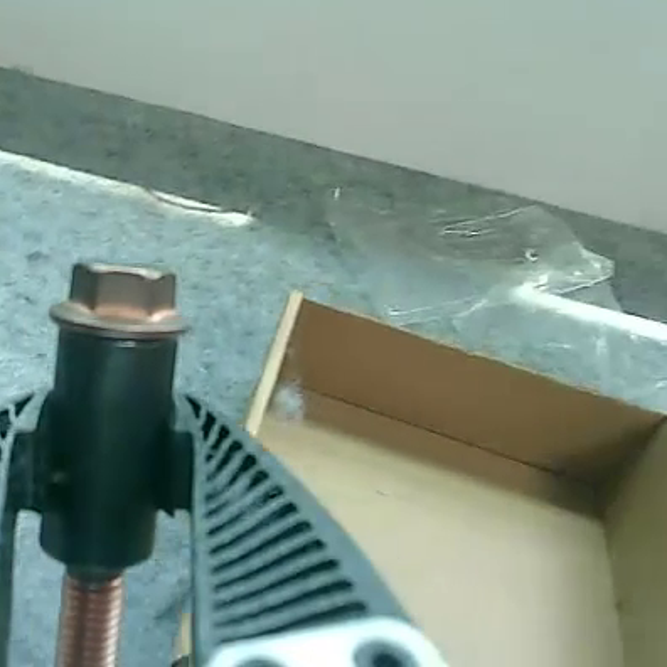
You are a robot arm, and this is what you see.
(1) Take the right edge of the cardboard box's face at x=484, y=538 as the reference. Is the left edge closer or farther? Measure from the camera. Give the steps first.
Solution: Normal (right, down, forward): [0.28, -0.68, -0.68]
Result: closer
